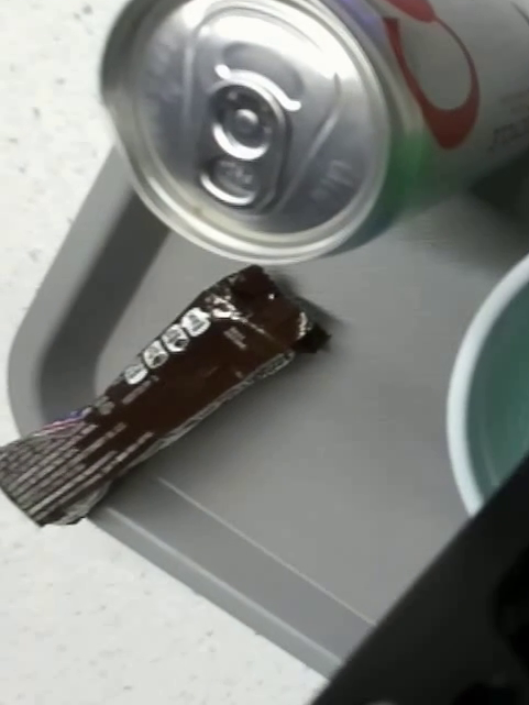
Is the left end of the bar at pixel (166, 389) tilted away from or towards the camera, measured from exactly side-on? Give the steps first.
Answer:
Ends: left (16, 507); right (293, 290)
Axis, right to left (right, down, forward): [-0.67, 0.60, 0.43]
Result: Away from the camera.
